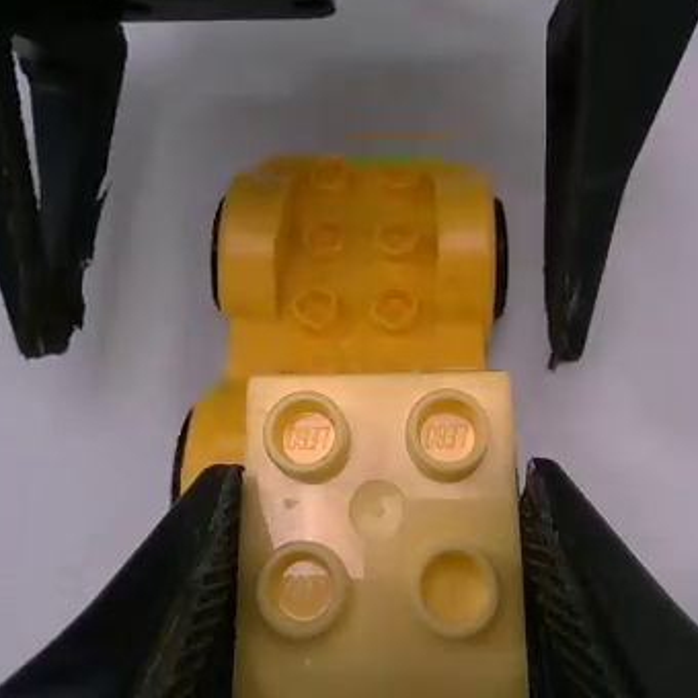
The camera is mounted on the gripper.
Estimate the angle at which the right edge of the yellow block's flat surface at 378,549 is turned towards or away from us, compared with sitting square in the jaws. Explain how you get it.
Normal (right, down, forward): (-0.02, -0.27, -0.96)
Line between the fingertips: (1.00, -0.01, -0.05)
Result: 1° away
